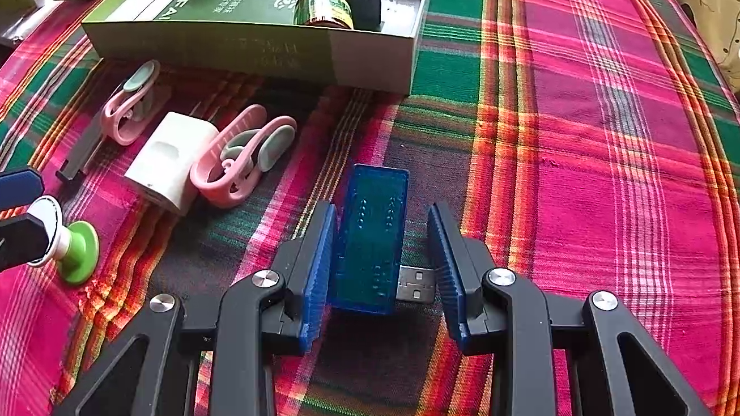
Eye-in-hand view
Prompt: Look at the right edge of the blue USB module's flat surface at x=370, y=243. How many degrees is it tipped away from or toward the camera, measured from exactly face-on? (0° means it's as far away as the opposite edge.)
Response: 5° toward the camera

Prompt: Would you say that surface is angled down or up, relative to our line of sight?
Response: Up

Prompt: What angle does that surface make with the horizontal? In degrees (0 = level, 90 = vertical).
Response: 5°

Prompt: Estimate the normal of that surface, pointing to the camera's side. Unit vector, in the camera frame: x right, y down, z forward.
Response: x=-0.08, y=-0.35, z=-0.93

